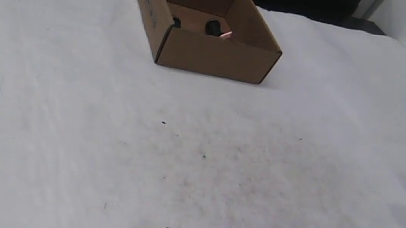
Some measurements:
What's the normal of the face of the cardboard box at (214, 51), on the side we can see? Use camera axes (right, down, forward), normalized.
x=0.23, y=0.73, z=-0.64
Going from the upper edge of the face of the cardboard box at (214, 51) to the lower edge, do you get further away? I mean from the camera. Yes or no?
Yes.
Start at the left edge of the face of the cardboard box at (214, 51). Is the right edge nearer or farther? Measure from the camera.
Farther.
